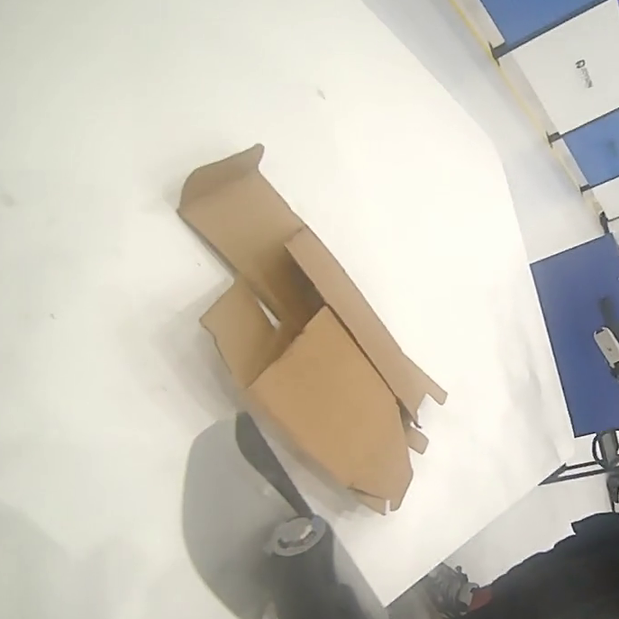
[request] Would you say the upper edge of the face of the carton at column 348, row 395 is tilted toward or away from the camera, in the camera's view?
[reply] Away
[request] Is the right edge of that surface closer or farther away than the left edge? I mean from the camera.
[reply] Farther away
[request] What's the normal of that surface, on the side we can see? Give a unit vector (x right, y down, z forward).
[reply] [0.67, -0.31, -0.68]
